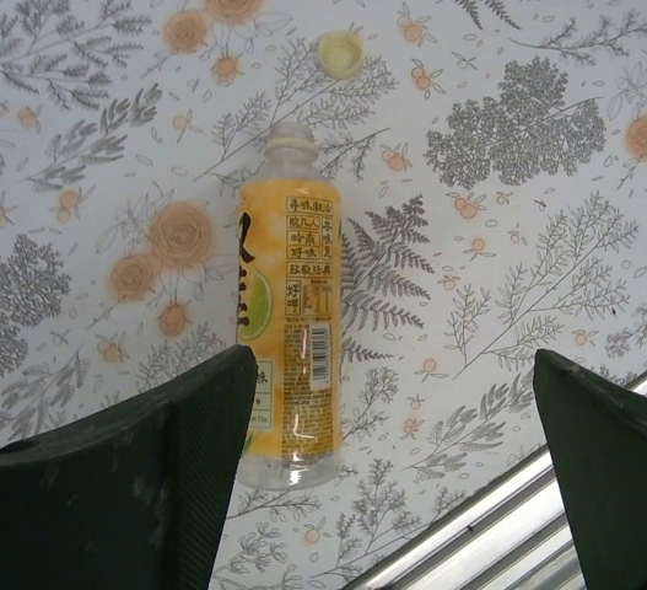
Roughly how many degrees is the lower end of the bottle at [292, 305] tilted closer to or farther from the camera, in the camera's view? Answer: 4 degrees closer to the camera
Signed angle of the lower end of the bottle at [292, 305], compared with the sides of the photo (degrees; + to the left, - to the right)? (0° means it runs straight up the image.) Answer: -2
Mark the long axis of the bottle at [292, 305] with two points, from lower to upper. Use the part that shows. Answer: [298, 488] and [287, 123]
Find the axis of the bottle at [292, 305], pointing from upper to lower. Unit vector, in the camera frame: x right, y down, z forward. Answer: [0.04, 1.00, -0.08]
